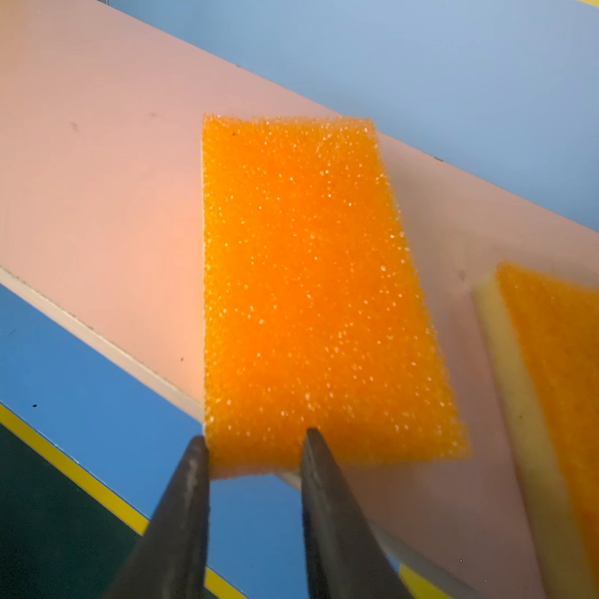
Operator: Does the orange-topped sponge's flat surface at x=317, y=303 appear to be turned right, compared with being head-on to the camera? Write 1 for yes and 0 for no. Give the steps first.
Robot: Normal (right, down, forward): x=0.21, y=-0.45, z=-0.86
Result: 1
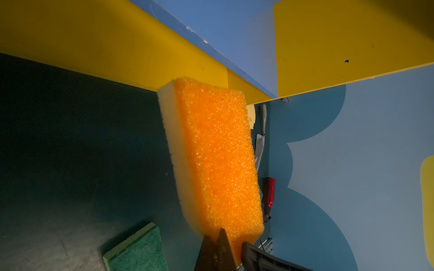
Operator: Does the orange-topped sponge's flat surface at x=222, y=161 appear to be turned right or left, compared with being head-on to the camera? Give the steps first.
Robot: Normal (right, down, forward): x=0.71, y=-0.19, z=-0.68
Result: right
